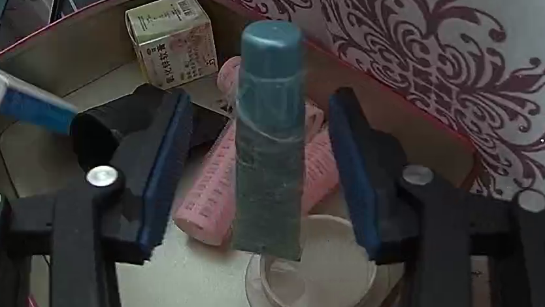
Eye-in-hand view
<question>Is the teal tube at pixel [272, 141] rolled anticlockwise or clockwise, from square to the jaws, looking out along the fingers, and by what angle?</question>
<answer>1 deg clockwise</answer>
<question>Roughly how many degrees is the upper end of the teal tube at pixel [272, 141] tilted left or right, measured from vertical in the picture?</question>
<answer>3 deg right</answer>
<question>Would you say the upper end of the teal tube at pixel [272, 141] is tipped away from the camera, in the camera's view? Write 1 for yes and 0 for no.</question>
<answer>0</answer>
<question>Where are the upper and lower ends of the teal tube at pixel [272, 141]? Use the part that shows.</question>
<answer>[277, 20] and [265, 260]</answer>
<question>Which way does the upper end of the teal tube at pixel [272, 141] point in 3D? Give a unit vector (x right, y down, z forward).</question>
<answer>x=0.04, y=-0.83, z=-0.56</answer>
